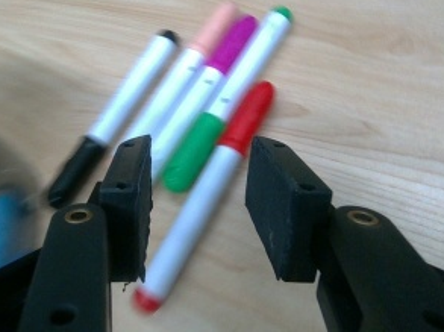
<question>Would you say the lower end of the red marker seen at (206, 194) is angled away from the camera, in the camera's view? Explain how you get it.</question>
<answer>Ends: lower (142, 311); upper (266, 82)
Axis, upper to lower (right, down, forward): x=-0.46, y=0.85, z=-0.26
Result: No</answer>
